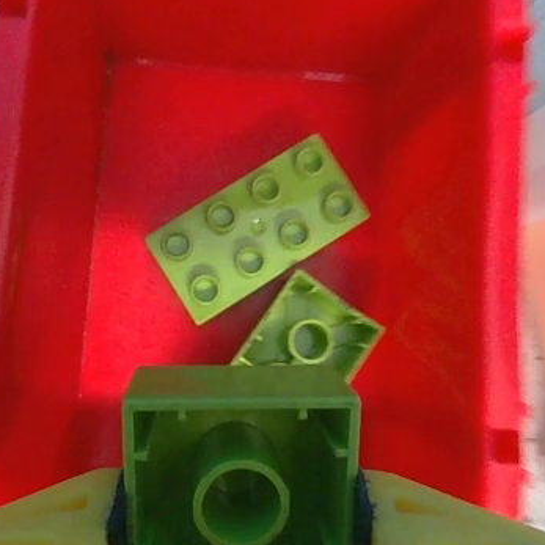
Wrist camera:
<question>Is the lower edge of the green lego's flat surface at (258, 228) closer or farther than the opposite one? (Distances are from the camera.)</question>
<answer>closer</answer>
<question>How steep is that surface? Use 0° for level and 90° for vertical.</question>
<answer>1°</answer>
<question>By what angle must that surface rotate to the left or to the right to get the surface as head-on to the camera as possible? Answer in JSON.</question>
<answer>{"turn": "left", "degrees": 5}</answer>
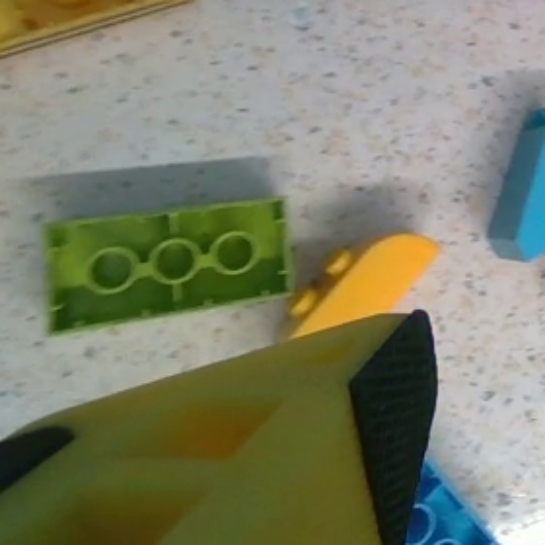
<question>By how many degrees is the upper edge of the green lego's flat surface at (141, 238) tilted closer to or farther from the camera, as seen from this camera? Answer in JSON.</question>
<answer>{"direction": "closer", "degrees": 3}</answer>
